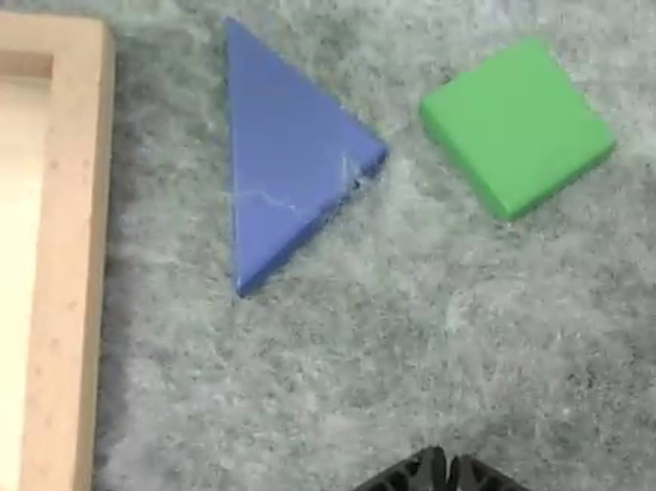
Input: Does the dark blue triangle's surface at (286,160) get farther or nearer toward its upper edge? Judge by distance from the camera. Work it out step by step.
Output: Normal (right, down, forward): x=-0.01, y=-0.36, z=-0.93
Result: farther
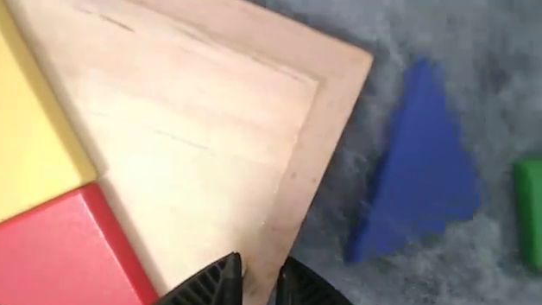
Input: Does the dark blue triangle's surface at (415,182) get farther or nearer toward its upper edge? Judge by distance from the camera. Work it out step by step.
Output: Normal (right, down, forward): x=0.01, y=0.17, z=-0.99
Result: nearer
